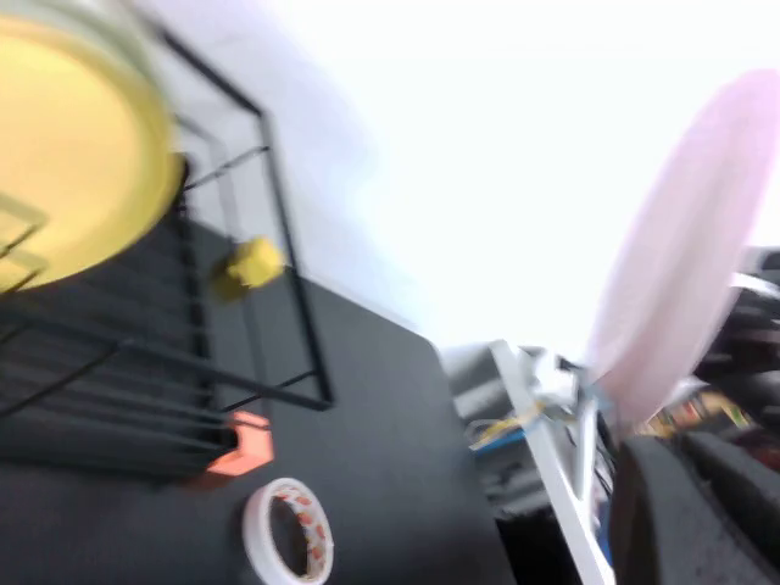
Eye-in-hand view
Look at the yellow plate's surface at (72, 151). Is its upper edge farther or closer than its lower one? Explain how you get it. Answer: Normal (right, down, forward): (0.32, 0.81, -0.50)
Result: Closer.
